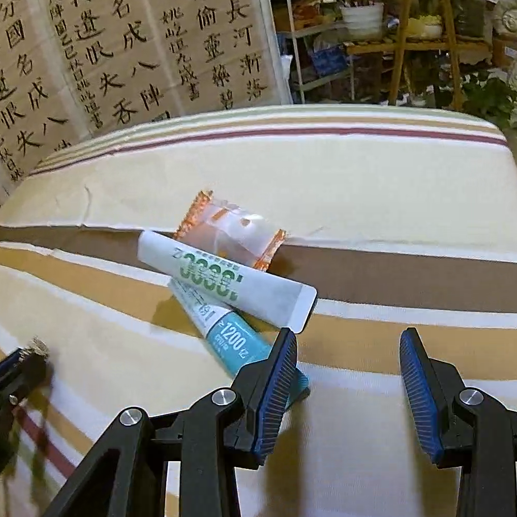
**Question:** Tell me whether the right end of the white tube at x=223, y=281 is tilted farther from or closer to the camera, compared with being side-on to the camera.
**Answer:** closer to the camera

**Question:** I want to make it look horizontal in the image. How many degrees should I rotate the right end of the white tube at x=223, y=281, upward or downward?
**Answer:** turn it 22° upward

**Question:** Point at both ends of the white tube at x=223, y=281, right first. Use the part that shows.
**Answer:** x=312, y=315 and x=137, y=243

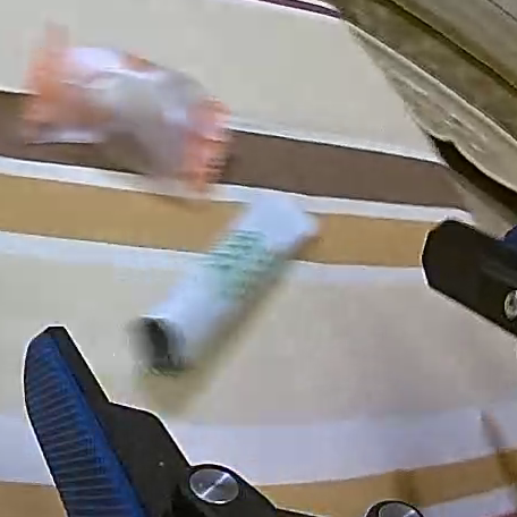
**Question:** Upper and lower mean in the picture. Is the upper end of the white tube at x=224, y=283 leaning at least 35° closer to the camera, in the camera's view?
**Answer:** no

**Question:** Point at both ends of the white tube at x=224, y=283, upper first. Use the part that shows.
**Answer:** x=295, y=199 and x=147, y=363

